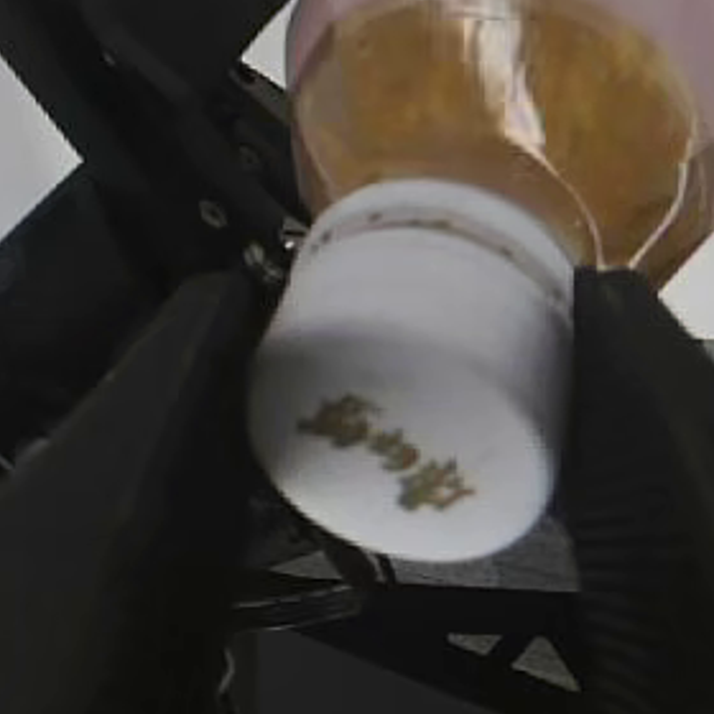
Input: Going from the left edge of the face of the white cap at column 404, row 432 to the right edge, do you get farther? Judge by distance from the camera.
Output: nope
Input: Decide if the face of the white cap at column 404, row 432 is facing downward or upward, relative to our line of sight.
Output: down
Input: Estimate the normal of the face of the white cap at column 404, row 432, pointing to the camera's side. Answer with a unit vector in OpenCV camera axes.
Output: (-0.26, 0.52, -0.81)
